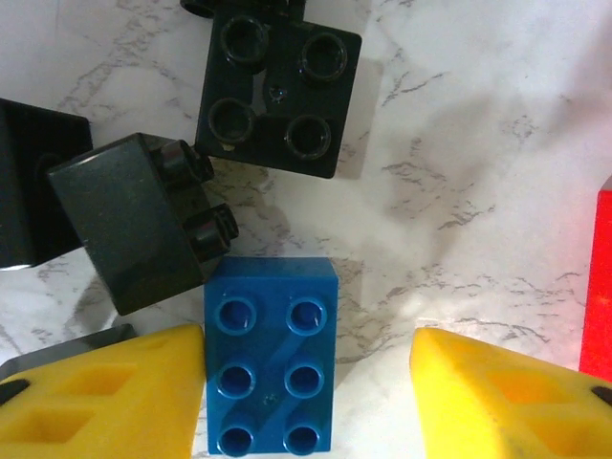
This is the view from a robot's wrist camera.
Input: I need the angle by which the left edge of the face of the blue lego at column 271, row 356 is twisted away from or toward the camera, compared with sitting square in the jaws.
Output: toward by 4 degrees
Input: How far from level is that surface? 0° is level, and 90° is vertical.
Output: 1 degree
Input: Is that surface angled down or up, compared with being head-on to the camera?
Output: down
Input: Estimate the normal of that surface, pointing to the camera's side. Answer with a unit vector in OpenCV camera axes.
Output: x=0.06, y=0.16, z=-0.98
